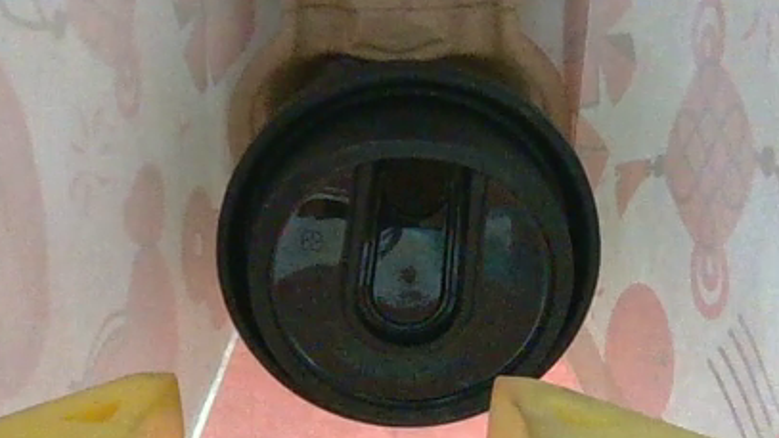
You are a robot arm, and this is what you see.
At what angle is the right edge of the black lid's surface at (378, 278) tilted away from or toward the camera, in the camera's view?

4 degrees away

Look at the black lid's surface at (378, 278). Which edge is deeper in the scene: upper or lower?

lower

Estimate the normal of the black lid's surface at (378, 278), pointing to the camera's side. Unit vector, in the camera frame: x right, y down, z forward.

x=0.09, y=0.33, z=-0.94

